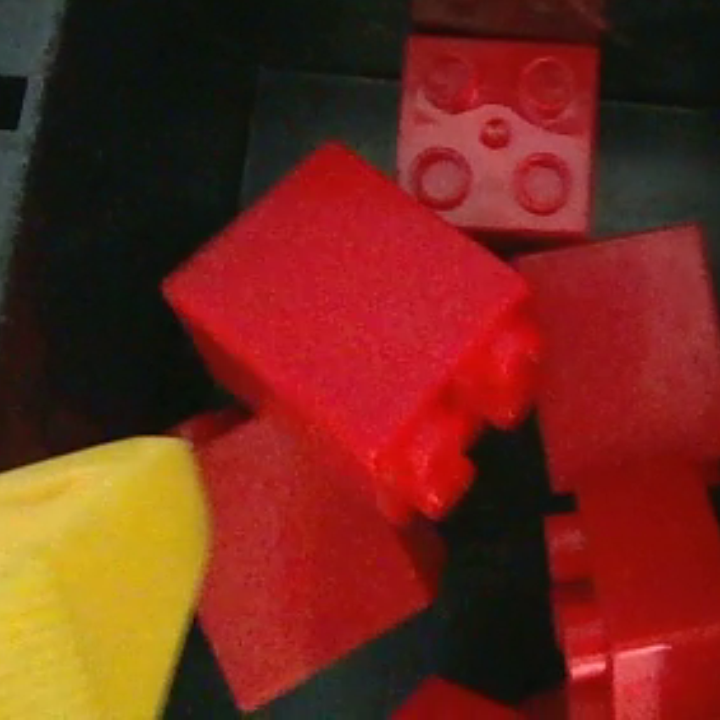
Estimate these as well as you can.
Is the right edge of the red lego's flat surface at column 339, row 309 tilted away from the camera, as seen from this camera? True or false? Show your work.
Normal (right, down, forward): [-0.27, -0.28, -0.92]
Result: false
